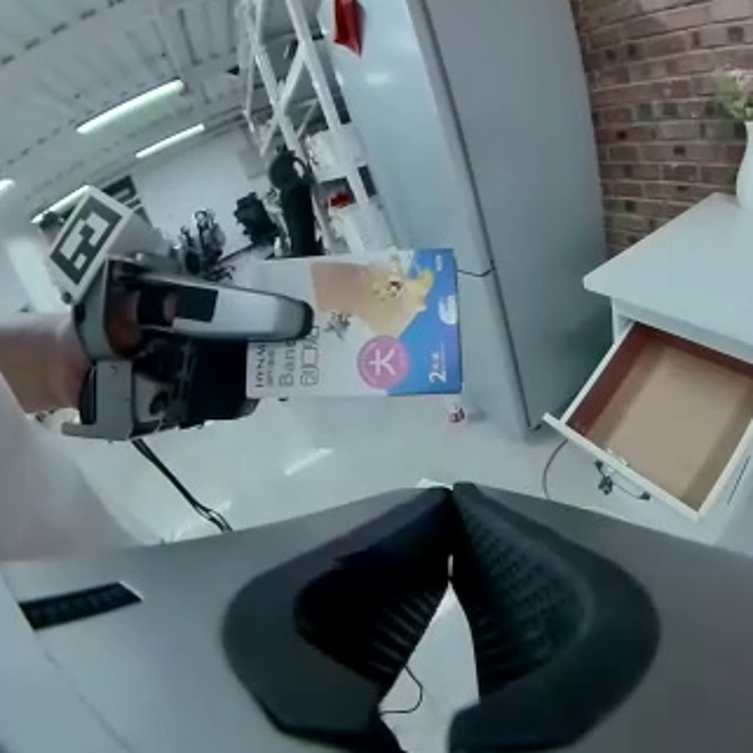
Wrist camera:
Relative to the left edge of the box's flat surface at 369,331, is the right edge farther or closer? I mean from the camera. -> Closer
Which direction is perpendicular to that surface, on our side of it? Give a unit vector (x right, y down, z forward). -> x=-0.18, y=0.00, z=-0.98
